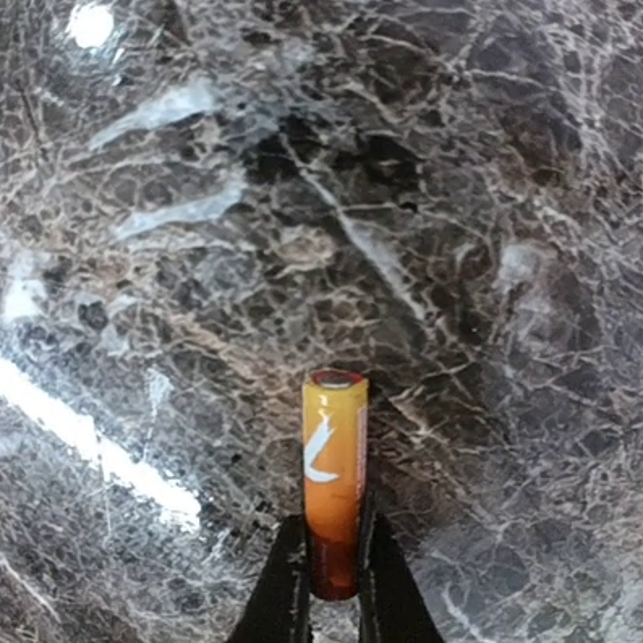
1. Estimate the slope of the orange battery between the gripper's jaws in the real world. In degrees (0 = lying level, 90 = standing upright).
1°
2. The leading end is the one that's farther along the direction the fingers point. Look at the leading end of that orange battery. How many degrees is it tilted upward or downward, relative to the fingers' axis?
upward by 70°
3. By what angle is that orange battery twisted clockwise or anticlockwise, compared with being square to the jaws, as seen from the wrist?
0°
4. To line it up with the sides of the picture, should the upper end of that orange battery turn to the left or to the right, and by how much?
0°
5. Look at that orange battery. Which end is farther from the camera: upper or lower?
the lower end
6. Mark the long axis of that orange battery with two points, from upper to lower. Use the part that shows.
x=334, y=370 and x=334, y=598
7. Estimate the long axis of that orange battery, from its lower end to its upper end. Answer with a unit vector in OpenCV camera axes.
(0.00, -0.98, -0.22)
